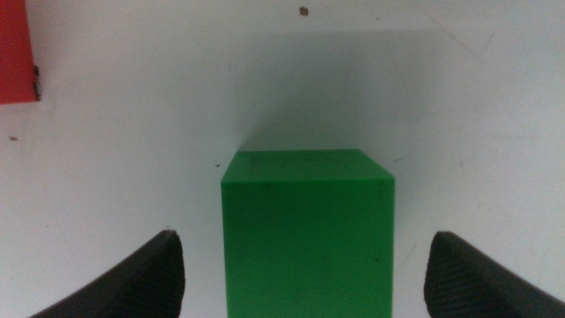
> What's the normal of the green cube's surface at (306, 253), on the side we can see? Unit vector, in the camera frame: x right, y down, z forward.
[0.06, 0.16, -0.98]
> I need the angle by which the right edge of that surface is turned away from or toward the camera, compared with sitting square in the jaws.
away from the camera by 4 degrees
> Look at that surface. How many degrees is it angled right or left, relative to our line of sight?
right by 7 degrees
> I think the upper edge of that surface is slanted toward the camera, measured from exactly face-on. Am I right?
yes
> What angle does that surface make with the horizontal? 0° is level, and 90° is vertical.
3 degrees
